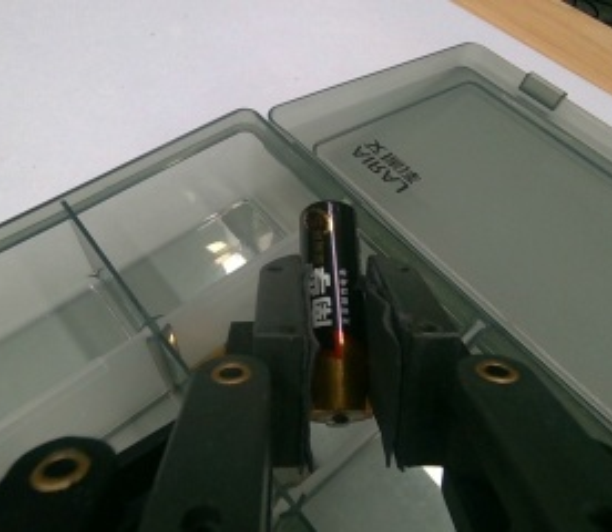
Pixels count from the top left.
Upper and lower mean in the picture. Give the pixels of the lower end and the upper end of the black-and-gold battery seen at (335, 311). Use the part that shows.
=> (344, 424) and (327, 202)
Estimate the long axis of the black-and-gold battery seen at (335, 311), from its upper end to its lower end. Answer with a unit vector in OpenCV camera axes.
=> (0.04, 0.87, -0.48)
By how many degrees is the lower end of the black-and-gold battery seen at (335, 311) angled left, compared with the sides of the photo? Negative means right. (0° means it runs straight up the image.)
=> -4
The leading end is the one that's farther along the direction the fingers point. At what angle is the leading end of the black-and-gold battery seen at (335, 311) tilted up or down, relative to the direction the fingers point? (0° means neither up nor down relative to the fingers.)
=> 44° up
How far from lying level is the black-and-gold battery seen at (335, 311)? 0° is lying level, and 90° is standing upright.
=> 4°
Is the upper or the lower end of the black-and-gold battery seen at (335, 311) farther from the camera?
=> upper
